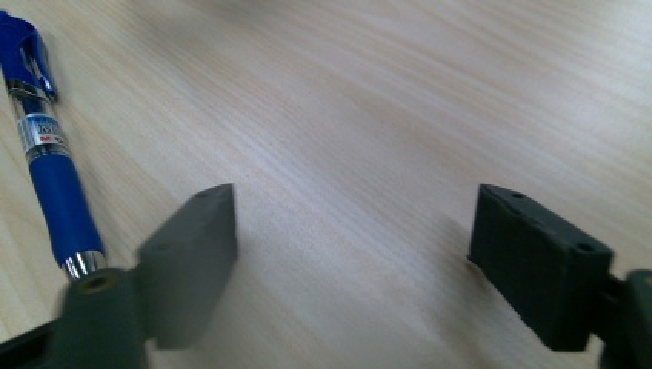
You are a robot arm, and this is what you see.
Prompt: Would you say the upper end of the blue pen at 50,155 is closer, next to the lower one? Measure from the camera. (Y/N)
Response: N

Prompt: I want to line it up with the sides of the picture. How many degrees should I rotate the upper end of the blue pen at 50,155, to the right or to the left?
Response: turn it to the right by 15 degrees

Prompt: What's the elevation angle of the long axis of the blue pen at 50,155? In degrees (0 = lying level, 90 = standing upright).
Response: 1 degree

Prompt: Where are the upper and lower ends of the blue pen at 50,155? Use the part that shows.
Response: 10,12 and 82,277

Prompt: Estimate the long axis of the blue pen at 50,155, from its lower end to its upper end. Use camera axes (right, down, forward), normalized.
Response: [-0.51, -0.77, 0.39]

